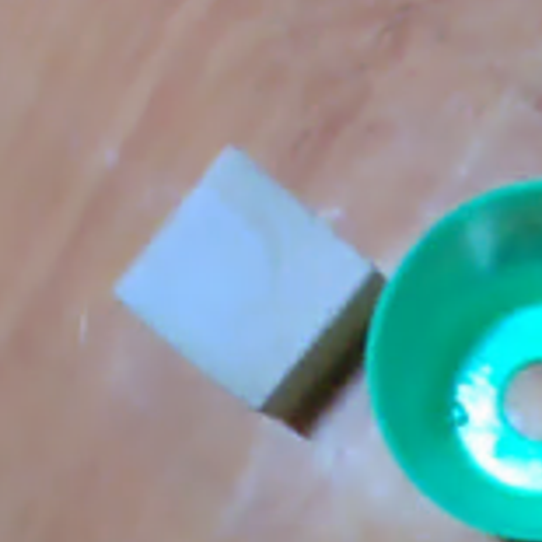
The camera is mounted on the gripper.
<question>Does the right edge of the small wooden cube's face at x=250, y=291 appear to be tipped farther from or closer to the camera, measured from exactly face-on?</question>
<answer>Closer.</answer>
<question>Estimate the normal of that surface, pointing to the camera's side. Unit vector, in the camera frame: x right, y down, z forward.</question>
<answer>x=-0.18, y=-0.13, z=-0.97</answer>
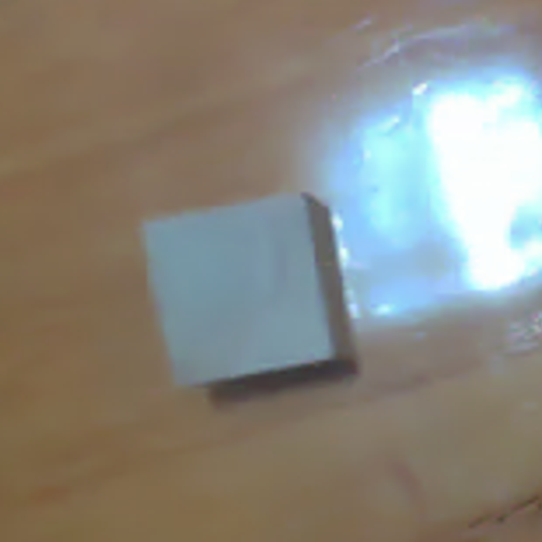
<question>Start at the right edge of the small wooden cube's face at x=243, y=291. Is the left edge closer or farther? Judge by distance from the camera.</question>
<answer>Farther.</answer>
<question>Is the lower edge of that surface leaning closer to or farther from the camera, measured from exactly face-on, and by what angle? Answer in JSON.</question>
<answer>{"direction": "closer", "degrees": 2}</answer>
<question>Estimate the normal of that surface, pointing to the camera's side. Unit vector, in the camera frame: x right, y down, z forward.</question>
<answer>x=-0.17, y=-0.04, z=-0.98</answer>
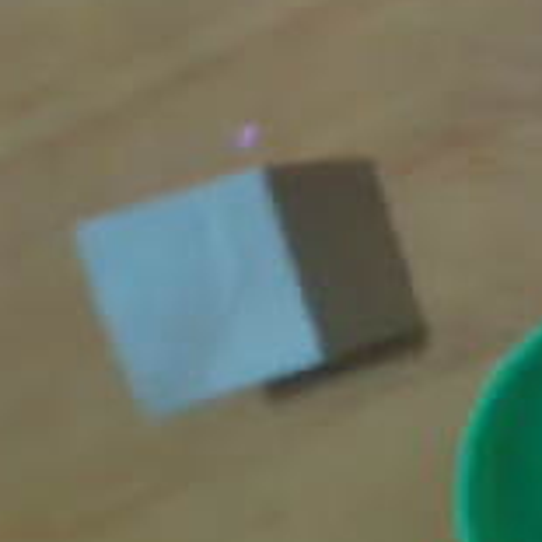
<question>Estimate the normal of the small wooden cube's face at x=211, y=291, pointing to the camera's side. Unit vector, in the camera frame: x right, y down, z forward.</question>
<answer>x=-0.48, y=0.15, z=-0.86</answer>
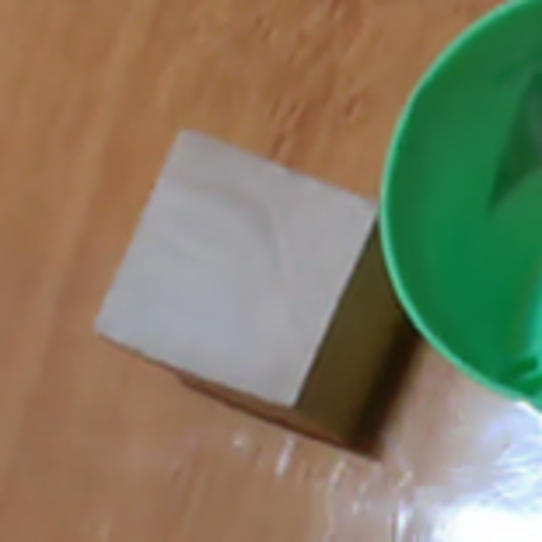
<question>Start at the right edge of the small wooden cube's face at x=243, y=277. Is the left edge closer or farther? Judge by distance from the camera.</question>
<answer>Farther.</answer>
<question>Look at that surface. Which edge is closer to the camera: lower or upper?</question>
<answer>Lower.</answer>
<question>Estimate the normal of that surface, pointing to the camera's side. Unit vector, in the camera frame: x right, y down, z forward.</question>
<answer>x=-0.28, y=-0.24, z=-0.93</answer>
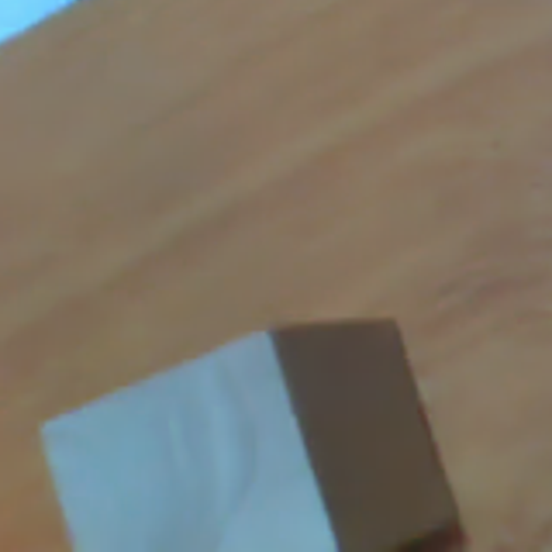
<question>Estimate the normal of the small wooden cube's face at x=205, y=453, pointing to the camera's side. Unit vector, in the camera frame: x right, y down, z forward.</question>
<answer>x=-0.48, y=0.00, z=-0.88</answer>
